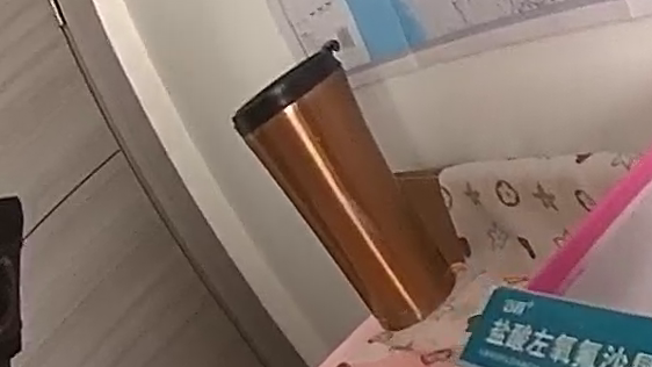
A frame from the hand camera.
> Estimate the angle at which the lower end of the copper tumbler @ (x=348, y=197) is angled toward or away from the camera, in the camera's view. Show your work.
Ends: lower (x=425, y=316); upper (x=278, y=75)
Axis, upper to lower (right, down, forward): (0.54, 0.80, 0.25)
Result: away by 17 degrees
